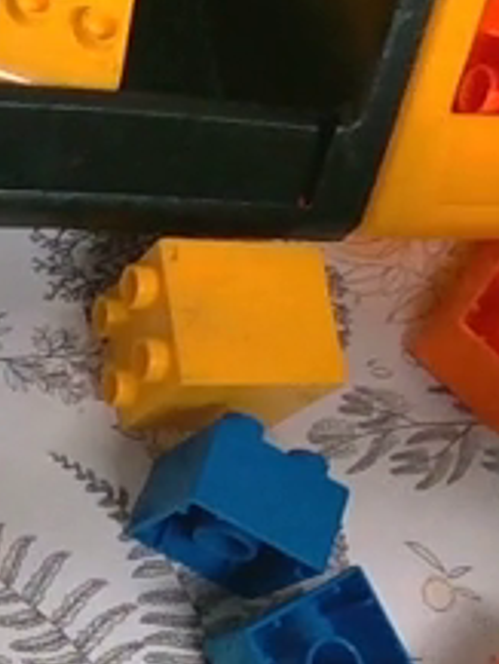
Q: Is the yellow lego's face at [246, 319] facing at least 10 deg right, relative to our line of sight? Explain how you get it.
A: Normal (right, down, forward): [0.47, -0.35, -0.81]
Result: Yes.
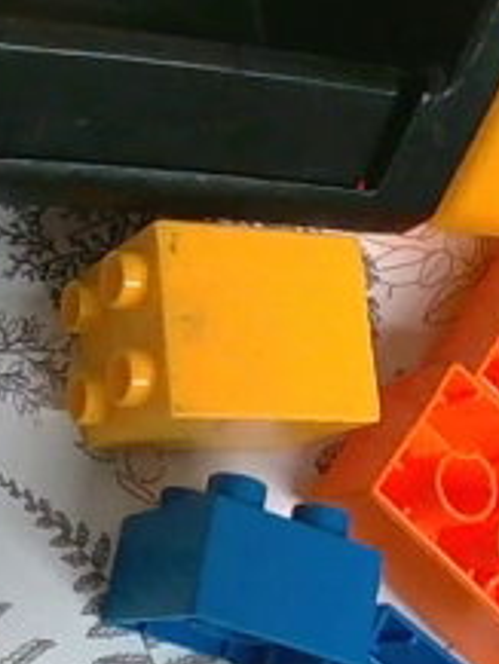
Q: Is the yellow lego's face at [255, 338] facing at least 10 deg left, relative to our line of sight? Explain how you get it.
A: Normal (right, down, forward): [0.52, -0.24, -0.82]
Result: No.
